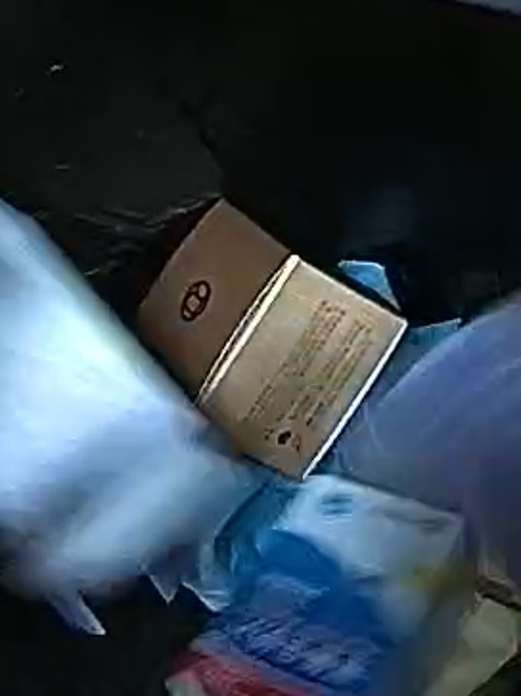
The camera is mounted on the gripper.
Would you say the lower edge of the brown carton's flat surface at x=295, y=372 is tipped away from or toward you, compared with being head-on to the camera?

Away from me

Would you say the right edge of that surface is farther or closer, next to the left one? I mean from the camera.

Farther

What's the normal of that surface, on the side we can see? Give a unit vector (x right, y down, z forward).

[0.26, 0.31, -0.92]

